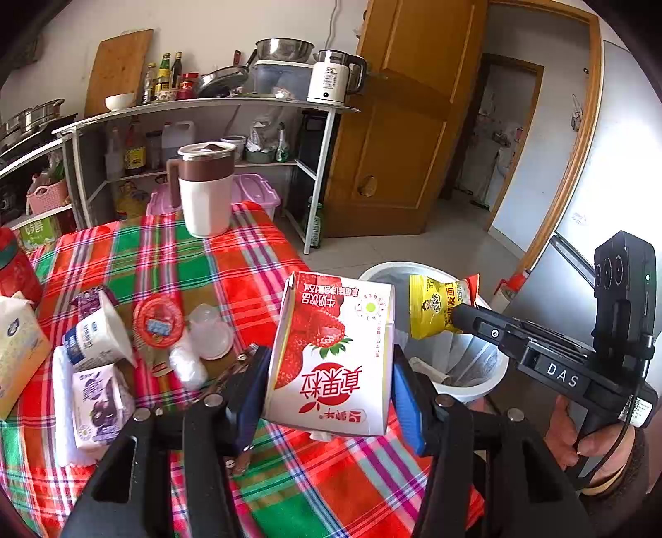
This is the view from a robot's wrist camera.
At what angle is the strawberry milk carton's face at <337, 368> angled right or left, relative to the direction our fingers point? 4° right
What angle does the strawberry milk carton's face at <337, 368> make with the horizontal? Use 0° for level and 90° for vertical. 20°
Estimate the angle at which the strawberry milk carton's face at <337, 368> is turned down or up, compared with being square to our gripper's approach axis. 45° up
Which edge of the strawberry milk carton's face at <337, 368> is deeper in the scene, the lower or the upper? Upper
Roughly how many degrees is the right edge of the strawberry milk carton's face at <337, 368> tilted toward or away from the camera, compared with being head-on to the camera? 6° away
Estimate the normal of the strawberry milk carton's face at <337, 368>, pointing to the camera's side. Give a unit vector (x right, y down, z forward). [0.07, -0.55, -0.83]
